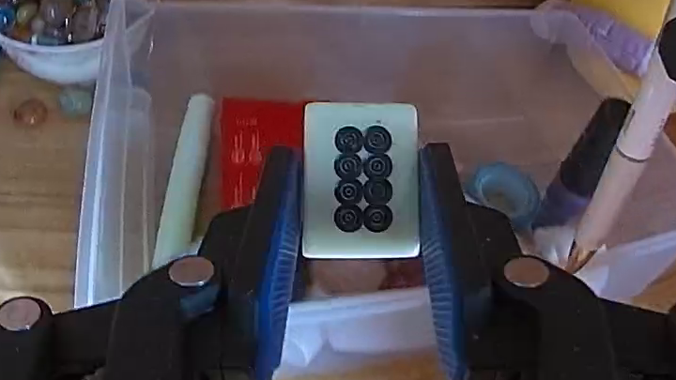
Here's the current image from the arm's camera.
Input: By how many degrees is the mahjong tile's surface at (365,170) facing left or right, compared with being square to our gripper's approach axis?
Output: Right by 7°.
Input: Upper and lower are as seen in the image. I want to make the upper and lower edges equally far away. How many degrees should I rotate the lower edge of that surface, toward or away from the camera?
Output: Turn it toward the camera by 1°.
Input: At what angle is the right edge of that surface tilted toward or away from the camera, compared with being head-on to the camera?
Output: Away by 7°.
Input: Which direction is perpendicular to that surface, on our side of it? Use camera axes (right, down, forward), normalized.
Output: x=0.08, y=0.04, z=-1.00
